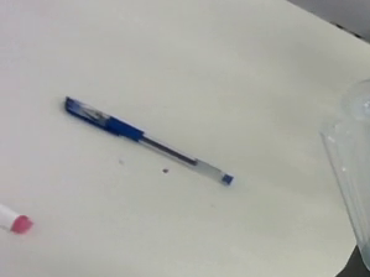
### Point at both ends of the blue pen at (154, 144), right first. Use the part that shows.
(232, 180) and (64, 102)

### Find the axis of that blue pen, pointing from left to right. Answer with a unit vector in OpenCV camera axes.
x=0.89, y=0.45, z=-0.05

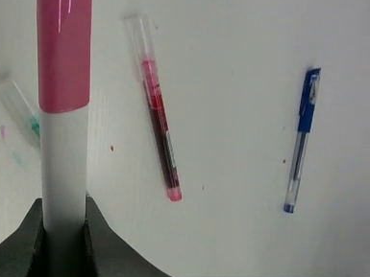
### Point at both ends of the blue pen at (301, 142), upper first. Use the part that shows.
(314, 68) and (288, 212)

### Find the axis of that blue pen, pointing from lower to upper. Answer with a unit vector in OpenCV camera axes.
x=0.11, y=-0.99, z=-0.11

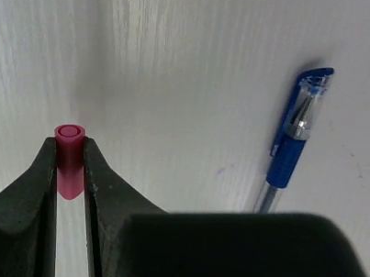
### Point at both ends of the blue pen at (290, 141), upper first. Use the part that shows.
(319, 65) and (262, 215)

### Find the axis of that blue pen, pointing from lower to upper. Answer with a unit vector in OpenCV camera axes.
x=0.18, y=-0.83, z=-0.53

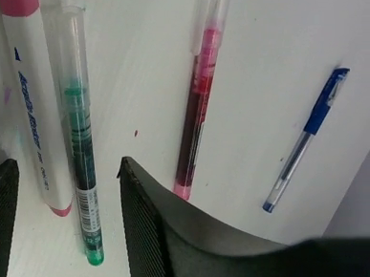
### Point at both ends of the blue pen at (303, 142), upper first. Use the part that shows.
(343, 66) and (266, 211)

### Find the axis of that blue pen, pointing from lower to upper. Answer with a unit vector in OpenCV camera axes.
x=0.37, y=-0.90, z=-0.23

